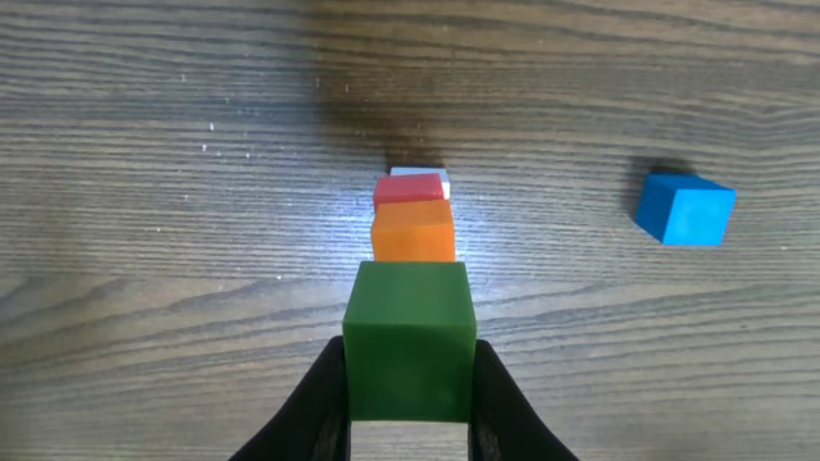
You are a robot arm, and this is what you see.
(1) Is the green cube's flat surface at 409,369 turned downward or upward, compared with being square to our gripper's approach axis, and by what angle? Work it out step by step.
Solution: Normal (right, down, forward): [-0.04, 0.22, -0.97]
Fingers: [0.06, -0.56, 0.83]
Result: Up by 21°.
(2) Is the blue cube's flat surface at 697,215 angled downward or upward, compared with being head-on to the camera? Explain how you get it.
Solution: Normal (right, down, forward): [-0.06, 0.34, -0.94]
Result: Down.
